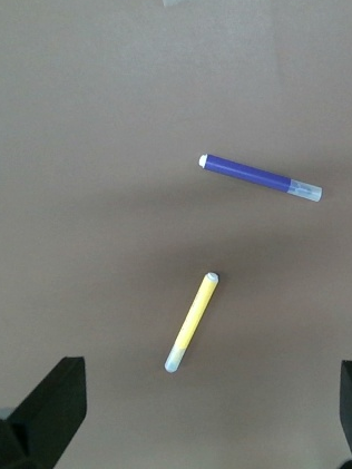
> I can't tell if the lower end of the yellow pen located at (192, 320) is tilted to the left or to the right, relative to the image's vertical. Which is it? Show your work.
Ends: lower (168, 372); upper (214, 272)
Result: To the left
